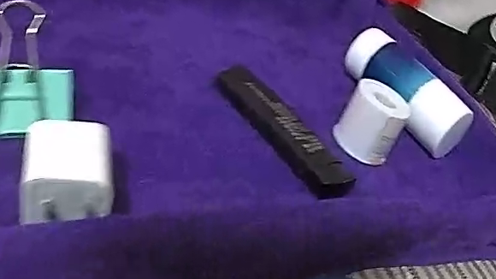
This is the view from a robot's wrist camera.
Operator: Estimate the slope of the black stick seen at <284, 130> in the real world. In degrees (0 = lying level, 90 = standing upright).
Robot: 1°.
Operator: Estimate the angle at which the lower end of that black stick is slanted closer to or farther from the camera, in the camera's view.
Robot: 26° closer.
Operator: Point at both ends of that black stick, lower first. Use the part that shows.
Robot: <342, 193> and <222, 69>
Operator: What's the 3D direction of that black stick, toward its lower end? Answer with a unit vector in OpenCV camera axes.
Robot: [0.61, 0.65, -0.46]
